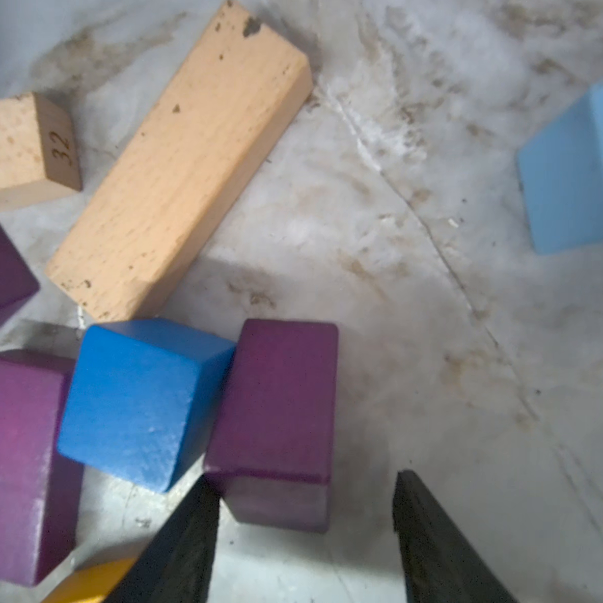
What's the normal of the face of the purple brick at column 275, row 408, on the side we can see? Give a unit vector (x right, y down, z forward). x=-0.04, y=-0.65, z=-0.76
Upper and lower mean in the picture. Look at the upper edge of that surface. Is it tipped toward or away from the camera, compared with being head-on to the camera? away from the camera
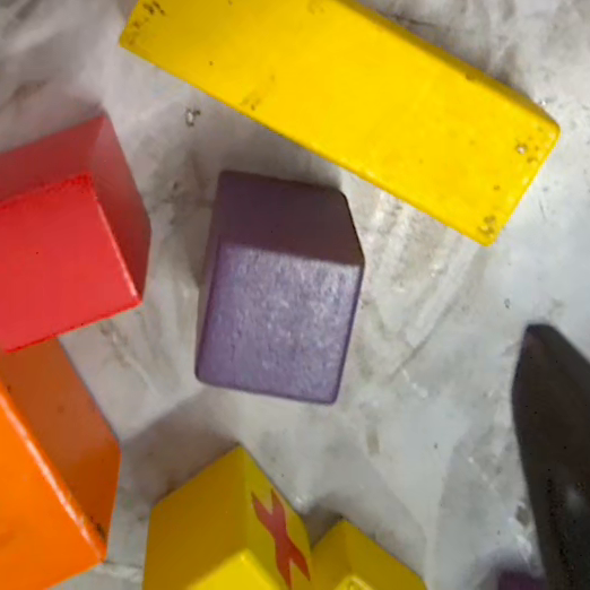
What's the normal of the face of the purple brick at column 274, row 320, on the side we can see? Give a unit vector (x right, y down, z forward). x=0.03, y=0.51, z=-0.86
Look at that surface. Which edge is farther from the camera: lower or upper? the lower edge
